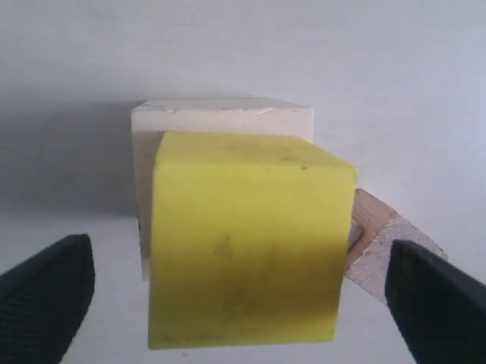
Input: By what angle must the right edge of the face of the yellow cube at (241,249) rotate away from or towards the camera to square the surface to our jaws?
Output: Turn it towards the camera by 8°
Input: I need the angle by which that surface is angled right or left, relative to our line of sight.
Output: Right by 9°
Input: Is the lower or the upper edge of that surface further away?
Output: Lower
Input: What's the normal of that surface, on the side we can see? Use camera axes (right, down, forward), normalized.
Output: x=0.14, y=0.21, z=-0.97
